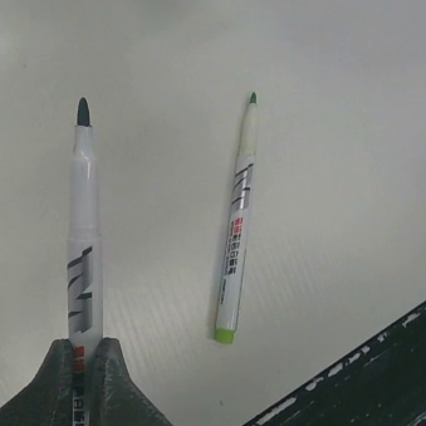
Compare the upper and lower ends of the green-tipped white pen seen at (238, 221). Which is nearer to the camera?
Lower.
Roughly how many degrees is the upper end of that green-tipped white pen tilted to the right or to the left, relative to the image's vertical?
Right by 7°.
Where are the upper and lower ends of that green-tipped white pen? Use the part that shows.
(253, 93) and (224, 343)
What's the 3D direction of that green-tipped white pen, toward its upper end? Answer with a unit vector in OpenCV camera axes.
x=0.11, y=-0.98, z=0.17
